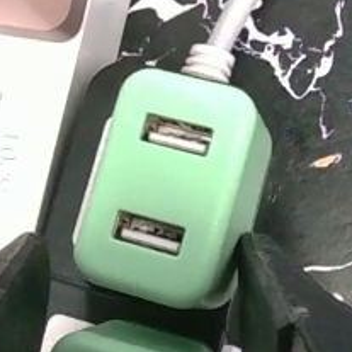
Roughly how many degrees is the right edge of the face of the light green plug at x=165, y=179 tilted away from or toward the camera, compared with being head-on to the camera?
7 degrees toward

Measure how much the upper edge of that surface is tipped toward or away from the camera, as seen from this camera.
10 degrees away

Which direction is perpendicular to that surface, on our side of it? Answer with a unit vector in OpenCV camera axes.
x=-0.10, y=-0.17, z=-0.98

